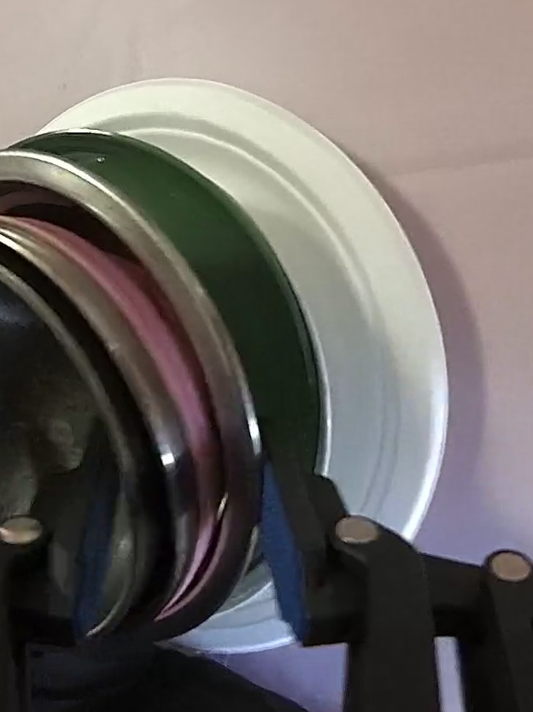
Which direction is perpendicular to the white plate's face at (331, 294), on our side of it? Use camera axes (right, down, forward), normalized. x=-0.45, y=0.20, z=-0.87
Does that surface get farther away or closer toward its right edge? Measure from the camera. closer
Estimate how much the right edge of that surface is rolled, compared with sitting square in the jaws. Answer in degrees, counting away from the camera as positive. -36
